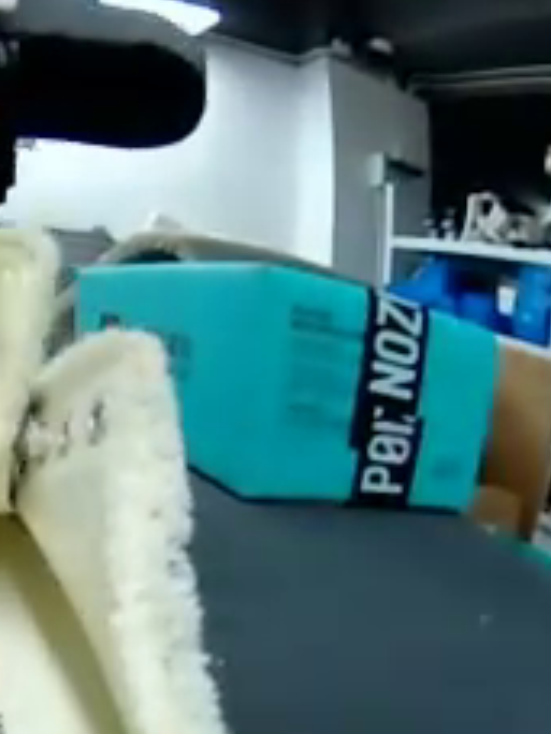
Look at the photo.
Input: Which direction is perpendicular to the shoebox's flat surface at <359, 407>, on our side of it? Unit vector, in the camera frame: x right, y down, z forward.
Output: [0.56, 0.14, -0.82]
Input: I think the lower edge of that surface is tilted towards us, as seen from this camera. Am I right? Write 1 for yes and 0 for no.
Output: 0
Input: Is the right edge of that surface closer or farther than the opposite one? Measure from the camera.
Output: Farther.
